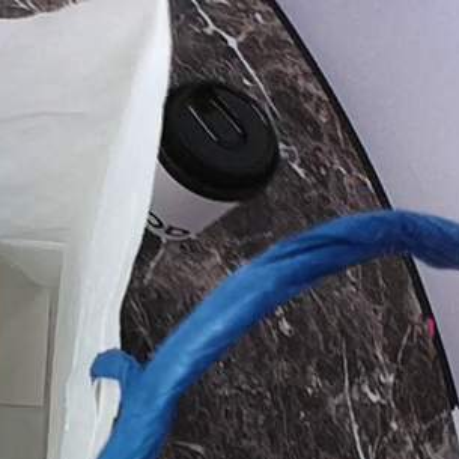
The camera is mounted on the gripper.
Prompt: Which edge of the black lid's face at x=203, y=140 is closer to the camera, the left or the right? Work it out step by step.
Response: Normal (right, down, forward): (0.41, -0.37, -0.83)
Result: the left edge

